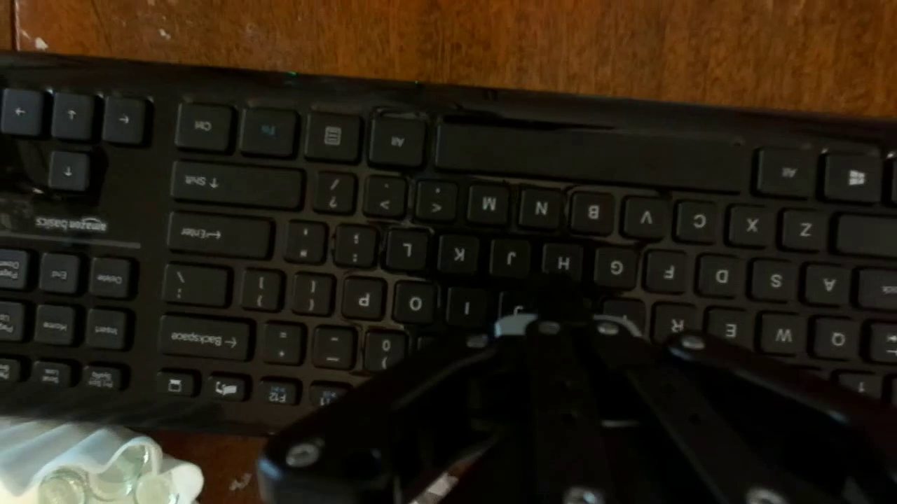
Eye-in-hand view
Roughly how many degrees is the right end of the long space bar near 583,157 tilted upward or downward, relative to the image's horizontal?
3 degrees down
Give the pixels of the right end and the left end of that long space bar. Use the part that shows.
753,168 and 436,148
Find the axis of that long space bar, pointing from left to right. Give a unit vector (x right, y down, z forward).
(1.00, 0.07, -0.03)
